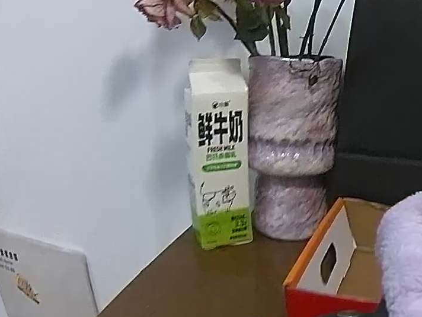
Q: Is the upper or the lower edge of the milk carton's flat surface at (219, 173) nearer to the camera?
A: upper
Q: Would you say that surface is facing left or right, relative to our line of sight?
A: right
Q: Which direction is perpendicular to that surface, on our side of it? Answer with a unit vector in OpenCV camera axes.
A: (0.18, 0.22, -0.96)
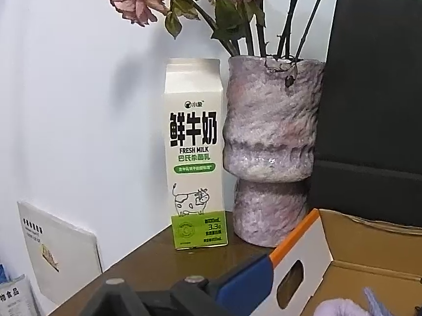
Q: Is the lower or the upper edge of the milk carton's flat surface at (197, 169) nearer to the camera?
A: upper
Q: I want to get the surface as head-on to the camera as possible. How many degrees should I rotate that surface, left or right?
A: turn it 3° left
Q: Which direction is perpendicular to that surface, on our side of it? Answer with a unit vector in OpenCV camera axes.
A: (0.09, 0.24, -0.97)
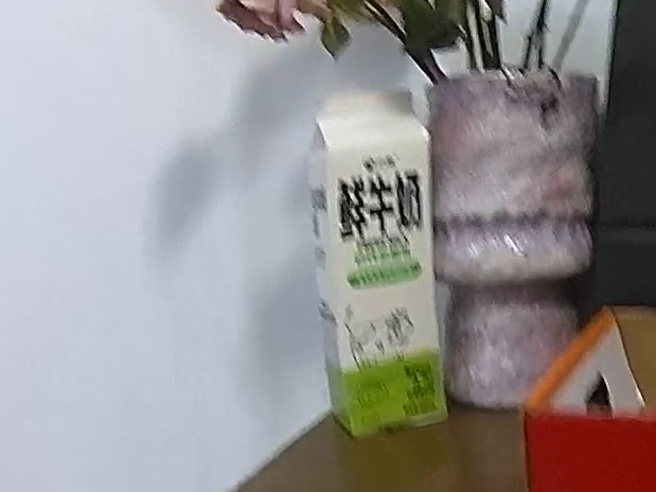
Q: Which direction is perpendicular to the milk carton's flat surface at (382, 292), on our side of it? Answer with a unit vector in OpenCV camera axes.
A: (0.17, 0.04, -0.98)
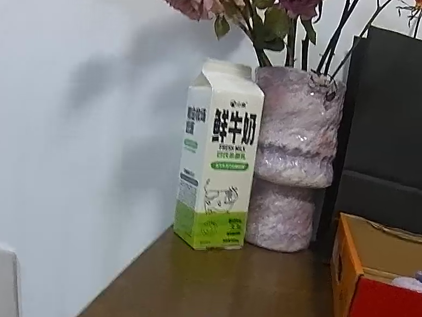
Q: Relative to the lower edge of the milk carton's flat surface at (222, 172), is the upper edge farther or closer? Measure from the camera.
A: closer
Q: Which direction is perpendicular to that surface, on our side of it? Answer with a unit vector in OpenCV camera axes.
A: (0.43, 0.16, -0.89)
